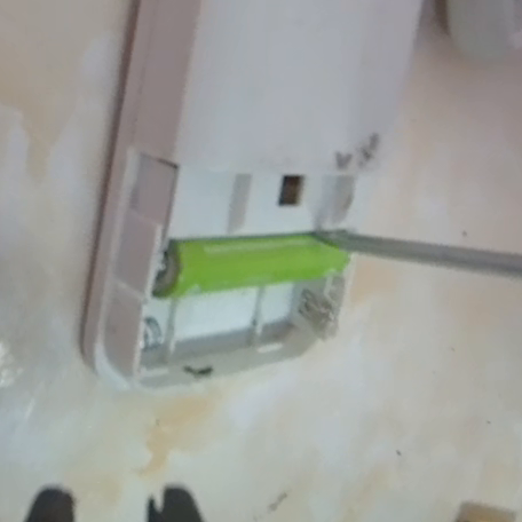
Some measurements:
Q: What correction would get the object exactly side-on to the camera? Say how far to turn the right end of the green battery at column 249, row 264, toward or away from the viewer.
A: Turn it 48° toward the viewer.
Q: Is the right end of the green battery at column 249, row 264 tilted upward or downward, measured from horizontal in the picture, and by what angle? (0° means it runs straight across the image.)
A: 6° up.
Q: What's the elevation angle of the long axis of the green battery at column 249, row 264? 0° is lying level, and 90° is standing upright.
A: 1°.
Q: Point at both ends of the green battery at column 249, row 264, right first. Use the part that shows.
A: column 349, row 254 and column 152, row 274
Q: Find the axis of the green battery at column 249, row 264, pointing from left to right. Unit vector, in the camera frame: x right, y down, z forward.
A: [0.66, -0.07, 0.75]
